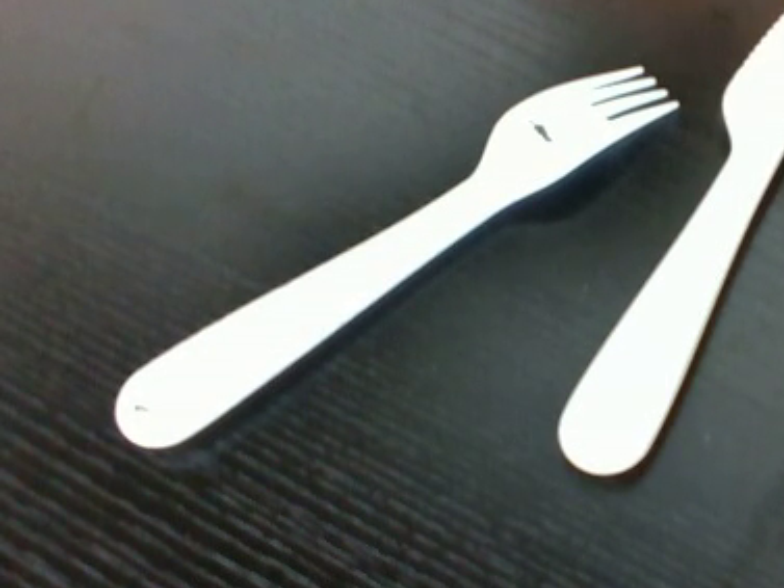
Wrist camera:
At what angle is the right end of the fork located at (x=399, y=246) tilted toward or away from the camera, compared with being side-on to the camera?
8 deg away from the camera
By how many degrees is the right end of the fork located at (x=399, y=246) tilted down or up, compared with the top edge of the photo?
36 deg up
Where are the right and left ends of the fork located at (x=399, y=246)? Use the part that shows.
(x=650, y=62) and (x=129, y=440)
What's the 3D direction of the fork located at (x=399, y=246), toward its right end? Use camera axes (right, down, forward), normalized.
x=0.79, y=-0.60, z=0.10
